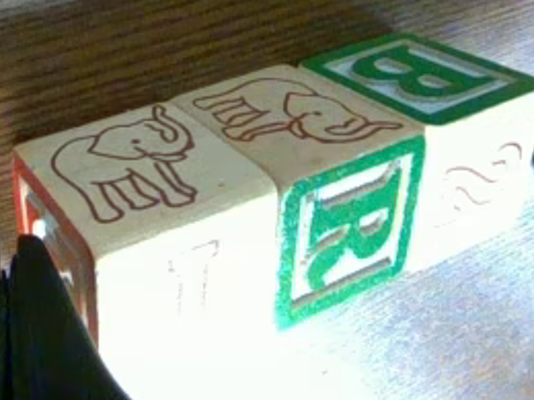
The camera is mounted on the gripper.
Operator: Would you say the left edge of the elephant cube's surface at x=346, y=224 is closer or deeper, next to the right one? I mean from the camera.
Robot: Closer
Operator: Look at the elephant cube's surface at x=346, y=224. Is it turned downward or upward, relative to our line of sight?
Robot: Down
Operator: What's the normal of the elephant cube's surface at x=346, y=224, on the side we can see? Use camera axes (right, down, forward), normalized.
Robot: (0.66, 0.45, -0.60)
